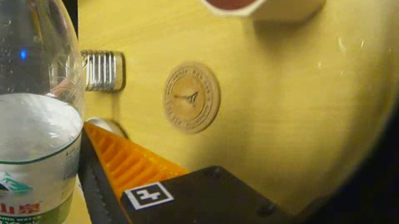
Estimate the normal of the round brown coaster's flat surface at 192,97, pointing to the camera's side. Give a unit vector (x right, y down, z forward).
[-0.67, 0.07, -0.73]
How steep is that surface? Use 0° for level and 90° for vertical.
1 degree
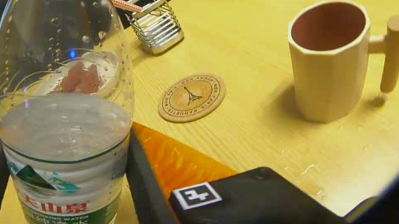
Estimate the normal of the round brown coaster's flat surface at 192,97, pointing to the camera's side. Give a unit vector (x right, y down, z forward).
[-0.25, -0.63, -0.74]
